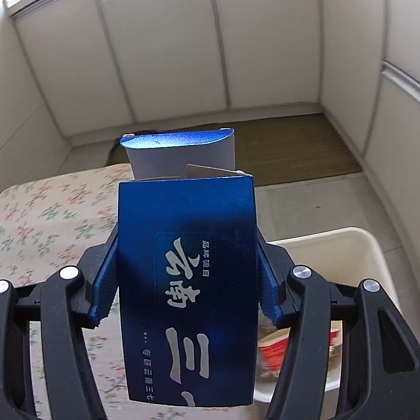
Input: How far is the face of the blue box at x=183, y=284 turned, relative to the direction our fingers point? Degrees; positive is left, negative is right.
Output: 10
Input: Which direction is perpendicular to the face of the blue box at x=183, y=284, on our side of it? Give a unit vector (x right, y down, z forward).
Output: (-0.05, -0.11, -0.99)
